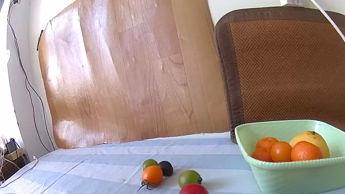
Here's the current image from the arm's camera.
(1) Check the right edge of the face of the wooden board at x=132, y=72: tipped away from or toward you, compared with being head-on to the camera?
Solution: Toward.
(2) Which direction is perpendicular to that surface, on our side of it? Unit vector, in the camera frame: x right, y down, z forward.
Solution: (-0.39, 0.17, -0.91)
